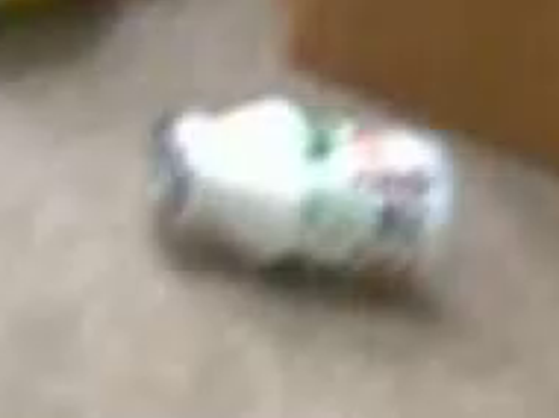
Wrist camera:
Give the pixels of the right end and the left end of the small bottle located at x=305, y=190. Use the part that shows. x=454, y=212 and x=153, y=167
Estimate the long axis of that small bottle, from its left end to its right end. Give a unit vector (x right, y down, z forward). (0.84, 0.08, 0.53)
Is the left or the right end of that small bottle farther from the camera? the right end
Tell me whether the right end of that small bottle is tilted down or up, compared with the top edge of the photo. down
